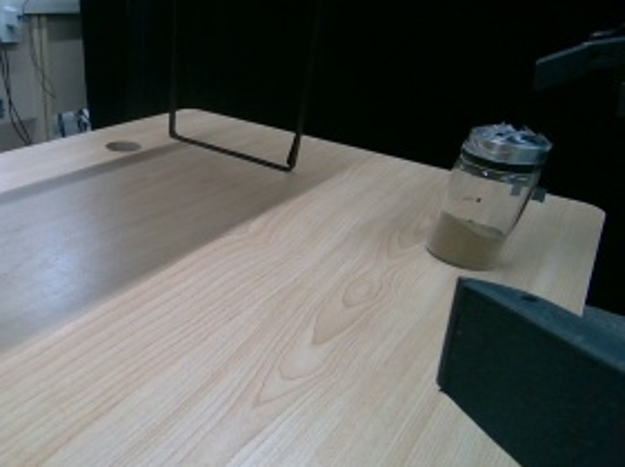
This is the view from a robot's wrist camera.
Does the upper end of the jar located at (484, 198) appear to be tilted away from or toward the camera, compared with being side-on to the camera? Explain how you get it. Ends: upper (515, 124); lower (456, 266)
Axis, lower to upper (right, down, forward): x=0.20, y=-0.90, z=-0.38
Result: Toward
